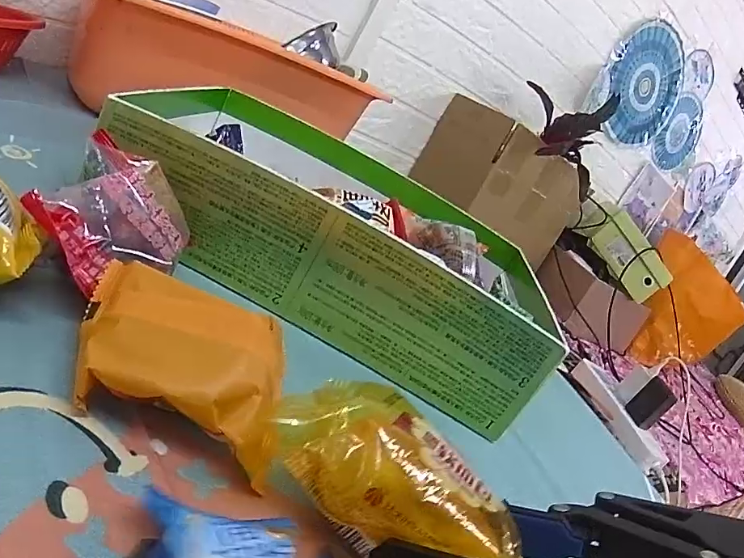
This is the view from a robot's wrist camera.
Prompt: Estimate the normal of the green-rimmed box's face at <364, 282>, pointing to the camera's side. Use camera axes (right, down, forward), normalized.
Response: (-0.11, 0.33, -0.94)

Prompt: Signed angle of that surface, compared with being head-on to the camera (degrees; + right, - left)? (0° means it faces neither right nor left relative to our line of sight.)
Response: -7

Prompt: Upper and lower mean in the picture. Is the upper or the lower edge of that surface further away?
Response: lower

